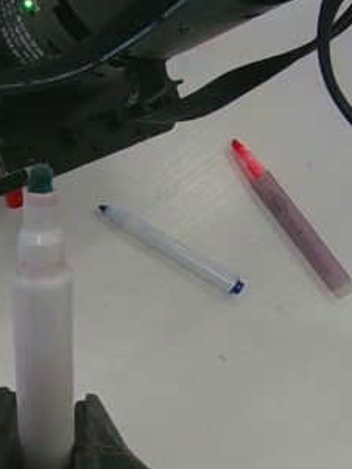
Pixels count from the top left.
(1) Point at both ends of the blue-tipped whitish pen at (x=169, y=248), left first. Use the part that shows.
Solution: (x=98, y=205) and (x=242, y=291)
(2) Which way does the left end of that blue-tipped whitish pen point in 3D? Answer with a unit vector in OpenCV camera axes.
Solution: x=-0.85, y=-0.52, z=-0.09
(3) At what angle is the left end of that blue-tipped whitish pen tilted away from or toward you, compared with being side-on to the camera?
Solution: Toward by 5 degrees.
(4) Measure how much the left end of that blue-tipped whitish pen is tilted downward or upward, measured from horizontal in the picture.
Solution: Up by 31 degrees.
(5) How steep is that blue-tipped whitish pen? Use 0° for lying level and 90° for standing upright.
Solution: 1 degree.
